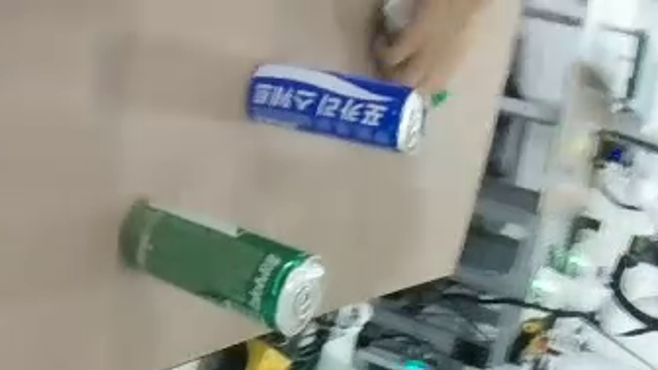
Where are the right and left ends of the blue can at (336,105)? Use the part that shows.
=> (423,125) and (248,89)
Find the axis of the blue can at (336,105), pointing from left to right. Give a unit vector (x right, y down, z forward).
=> (0.86, 0.23, -0.45)
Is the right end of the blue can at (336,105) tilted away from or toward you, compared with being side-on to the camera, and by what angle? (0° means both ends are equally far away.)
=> Toward me by 28°
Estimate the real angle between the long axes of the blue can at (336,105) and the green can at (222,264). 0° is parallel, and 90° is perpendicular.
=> 1°
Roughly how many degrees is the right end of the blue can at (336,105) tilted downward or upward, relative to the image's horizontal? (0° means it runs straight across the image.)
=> Downward by 12°
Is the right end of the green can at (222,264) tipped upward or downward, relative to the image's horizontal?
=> Downward
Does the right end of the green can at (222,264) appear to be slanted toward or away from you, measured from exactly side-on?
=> Toward me
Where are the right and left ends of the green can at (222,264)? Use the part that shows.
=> (322,301) and (121,231)
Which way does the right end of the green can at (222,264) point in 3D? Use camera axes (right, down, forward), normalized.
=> (0.87, 0.25, -0.43)
